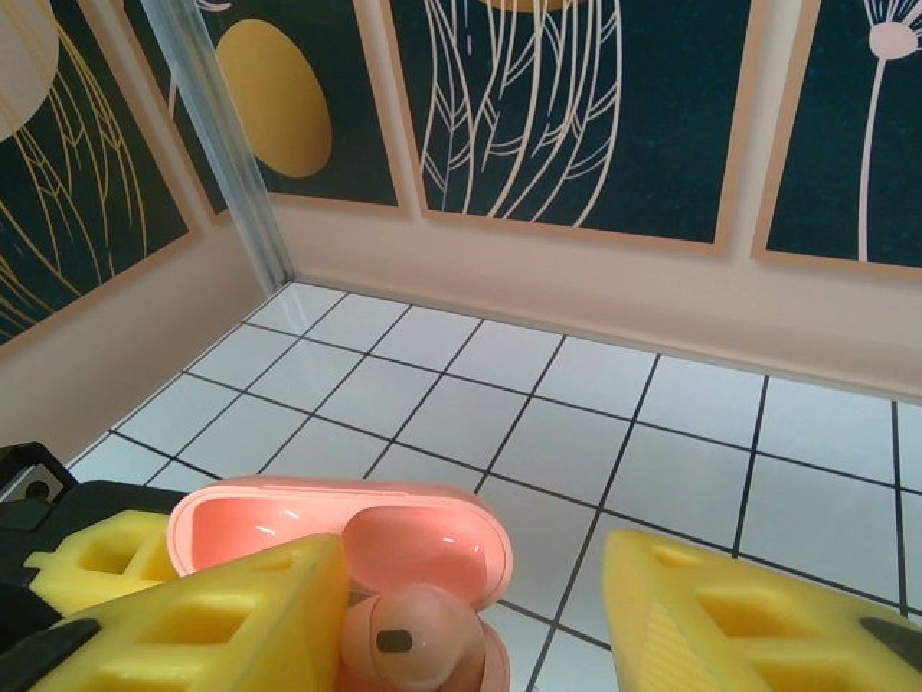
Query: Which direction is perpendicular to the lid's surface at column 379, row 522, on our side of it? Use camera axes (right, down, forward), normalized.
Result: [-0.15, 0.27, -0.95]
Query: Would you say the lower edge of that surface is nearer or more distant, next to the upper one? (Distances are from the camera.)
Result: More distant.
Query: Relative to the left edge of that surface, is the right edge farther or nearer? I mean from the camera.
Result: Nearer.
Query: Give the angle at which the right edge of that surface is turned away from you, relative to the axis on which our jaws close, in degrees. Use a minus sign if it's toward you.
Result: -8
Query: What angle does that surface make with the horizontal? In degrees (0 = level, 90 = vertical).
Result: 66°.
